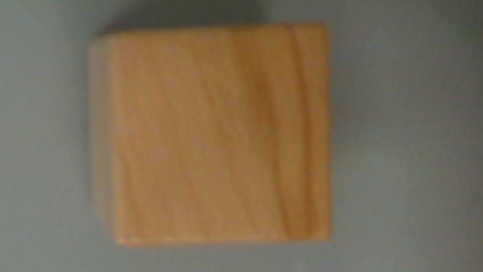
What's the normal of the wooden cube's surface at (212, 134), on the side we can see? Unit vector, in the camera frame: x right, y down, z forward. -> (0.23, 0.08, -0.97)
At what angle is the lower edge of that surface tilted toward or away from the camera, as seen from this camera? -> Away by 4 deg
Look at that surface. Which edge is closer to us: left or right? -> Left
